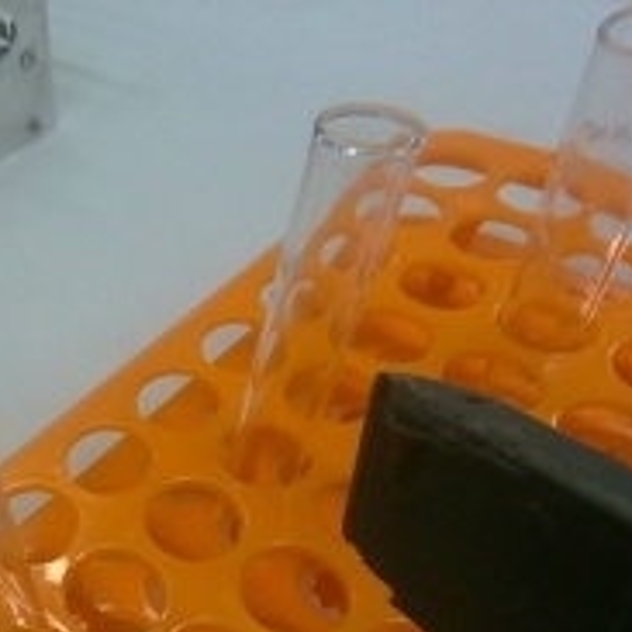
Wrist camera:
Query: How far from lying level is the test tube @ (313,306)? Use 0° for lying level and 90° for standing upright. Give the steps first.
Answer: Ends: upper (385,106); lower (248,482)
Axis, lower to upper (right, down, forward): x=0.24, y=-0.75, z=-0.62
Up: x=0.13, y=-0.74, z=-0.66
Result: 83 deg
